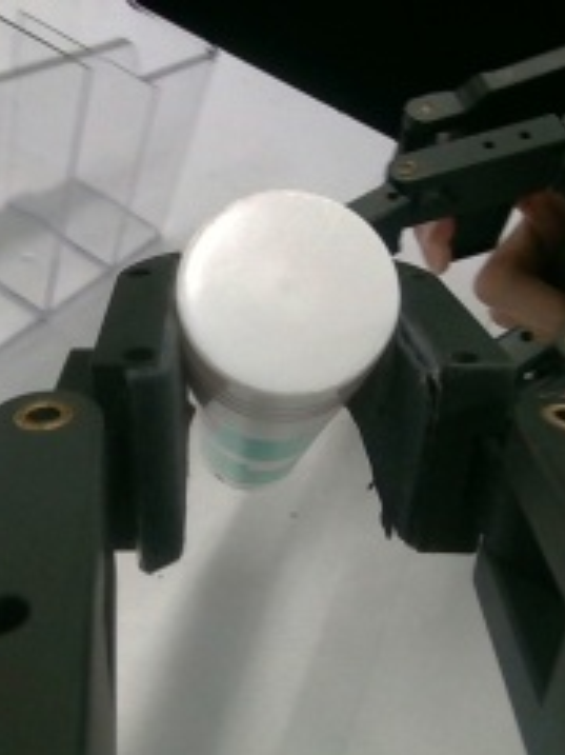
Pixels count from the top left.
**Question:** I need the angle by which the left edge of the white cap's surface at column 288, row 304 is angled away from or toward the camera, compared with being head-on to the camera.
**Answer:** Toward the camera by 5 deg.

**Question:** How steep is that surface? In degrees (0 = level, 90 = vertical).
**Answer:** 35 deg.

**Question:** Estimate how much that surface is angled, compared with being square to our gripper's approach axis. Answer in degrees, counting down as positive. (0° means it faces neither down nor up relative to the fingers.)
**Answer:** -31

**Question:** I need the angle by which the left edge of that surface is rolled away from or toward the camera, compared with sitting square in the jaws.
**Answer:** Away from the camera by 1 deg.

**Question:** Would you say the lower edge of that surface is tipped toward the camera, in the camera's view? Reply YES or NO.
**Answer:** YES

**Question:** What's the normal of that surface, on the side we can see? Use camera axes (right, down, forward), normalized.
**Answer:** x=0.07, y=-0.24, z=-0.97

